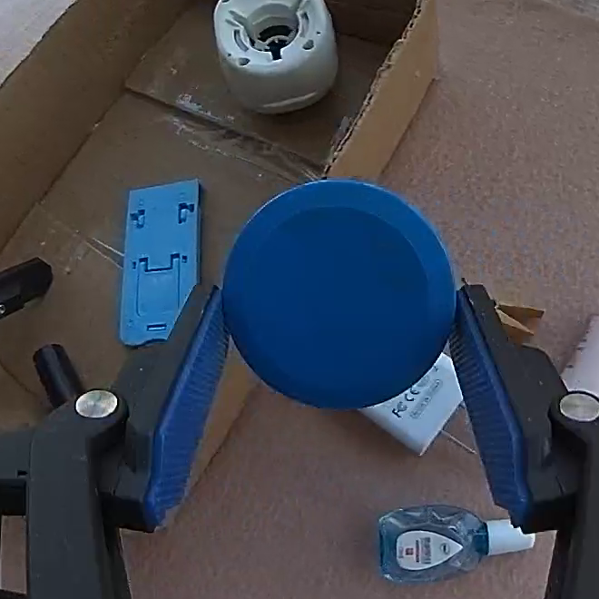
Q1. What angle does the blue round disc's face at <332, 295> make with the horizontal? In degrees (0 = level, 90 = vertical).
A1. 28°

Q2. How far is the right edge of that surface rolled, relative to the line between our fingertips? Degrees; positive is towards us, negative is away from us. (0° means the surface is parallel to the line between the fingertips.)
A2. 3

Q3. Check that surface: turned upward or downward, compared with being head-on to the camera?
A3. Down

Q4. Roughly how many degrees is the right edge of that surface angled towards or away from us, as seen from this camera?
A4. 4° towards

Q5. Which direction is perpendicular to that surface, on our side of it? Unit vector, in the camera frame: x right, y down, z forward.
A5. [-0.12, 0.18, -0.98]

